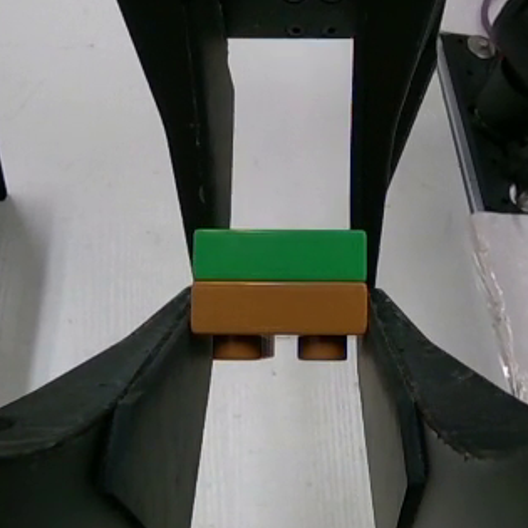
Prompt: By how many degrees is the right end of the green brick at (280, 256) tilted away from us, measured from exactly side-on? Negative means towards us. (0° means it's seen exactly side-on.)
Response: -4

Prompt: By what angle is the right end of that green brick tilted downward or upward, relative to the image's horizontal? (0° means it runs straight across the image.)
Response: 0 deg

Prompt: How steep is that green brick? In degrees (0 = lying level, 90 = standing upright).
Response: 16 deg

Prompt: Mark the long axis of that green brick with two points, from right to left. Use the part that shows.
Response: (366, 256) and (193, 256)

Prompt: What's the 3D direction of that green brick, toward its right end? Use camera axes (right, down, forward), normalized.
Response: (1.00, 0.00, -0.09)

